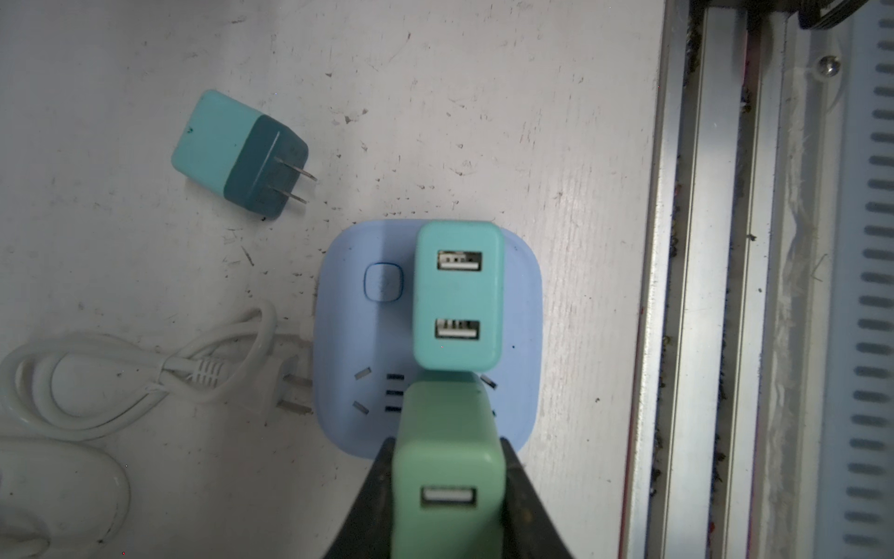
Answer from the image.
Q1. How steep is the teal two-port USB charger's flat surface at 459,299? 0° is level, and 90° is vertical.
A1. 1°

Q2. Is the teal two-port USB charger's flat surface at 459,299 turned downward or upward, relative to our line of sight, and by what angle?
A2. down by 4°

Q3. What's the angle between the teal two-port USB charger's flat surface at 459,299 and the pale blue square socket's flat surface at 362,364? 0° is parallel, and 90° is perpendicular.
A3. 3°

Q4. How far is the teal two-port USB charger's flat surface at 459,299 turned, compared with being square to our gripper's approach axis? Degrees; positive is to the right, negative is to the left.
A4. -2

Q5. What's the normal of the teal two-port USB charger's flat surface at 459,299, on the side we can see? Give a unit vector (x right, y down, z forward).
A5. x=-0.01, y=0.01, z=-1.00

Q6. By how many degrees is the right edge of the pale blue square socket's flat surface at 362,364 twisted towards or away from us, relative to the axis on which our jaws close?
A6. towards by 4°

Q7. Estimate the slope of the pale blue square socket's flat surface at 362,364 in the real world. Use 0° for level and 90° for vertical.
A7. 2°

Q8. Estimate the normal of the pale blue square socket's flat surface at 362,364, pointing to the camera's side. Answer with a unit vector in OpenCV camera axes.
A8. x=-0.05, y=0.00, z=-1.00

